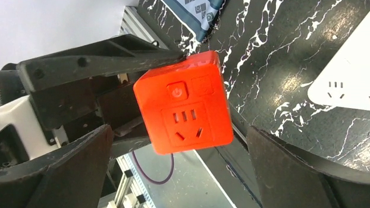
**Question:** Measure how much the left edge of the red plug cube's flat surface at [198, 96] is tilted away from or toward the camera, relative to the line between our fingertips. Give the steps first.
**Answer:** Normal (right, down, forward): (-0.13, 0.36, -0.92)
Line between the fingertips: (1.00, -0.01, 0.01)
Result: 8° away from the camera

